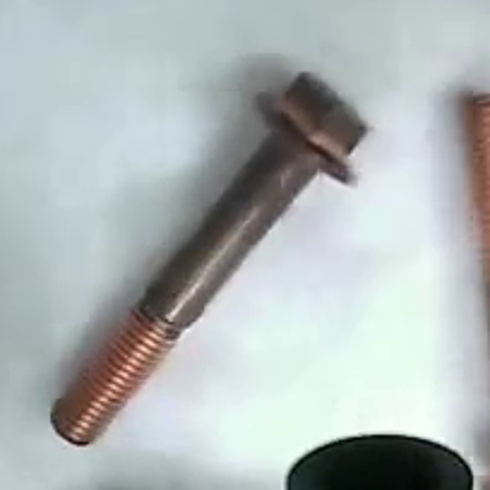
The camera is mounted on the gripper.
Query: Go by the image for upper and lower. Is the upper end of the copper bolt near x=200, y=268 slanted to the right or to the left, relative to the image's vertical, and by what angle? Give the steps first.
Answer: Ends: upper x=337, y=95; lower x=64, y=438
Result: 39° to the right.
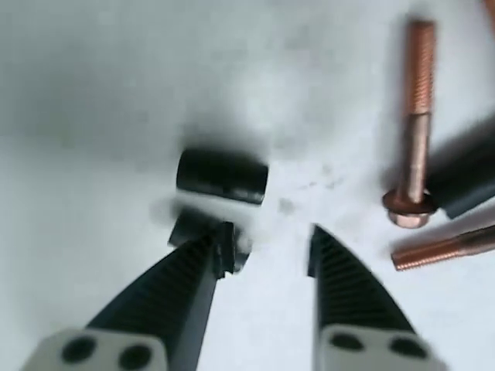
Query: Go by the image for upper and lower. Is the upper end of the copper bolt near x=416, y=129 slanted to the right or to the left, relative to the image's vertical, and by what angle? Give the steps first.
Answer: Ends: upper x=424, y=20; lower x=408, y=228
Result: 4° to the right.
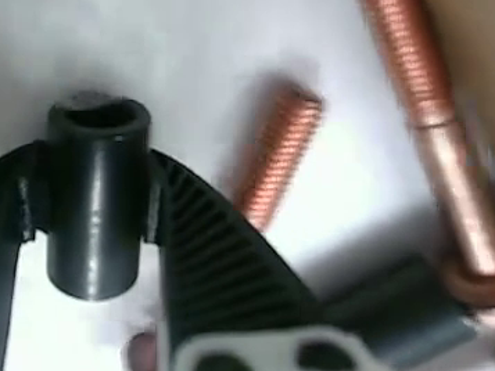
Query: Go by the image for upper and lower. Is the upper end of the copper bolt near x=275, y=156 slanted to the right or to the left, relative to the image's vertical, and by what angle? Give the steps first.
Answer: Ends: upper x=305, y=89; lower x=246, y=224
Result: 24° to the right.
